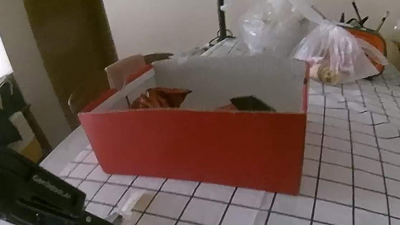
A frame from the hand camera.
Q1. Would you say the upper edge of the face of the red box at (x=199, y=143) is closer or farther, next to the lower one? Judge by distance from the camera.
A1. closer

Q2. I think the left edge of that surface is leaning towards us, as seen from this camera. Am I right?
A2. no

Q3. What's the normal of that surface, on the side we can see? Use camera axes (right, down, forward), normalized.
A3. (-0.33, 0.52, -0.79)

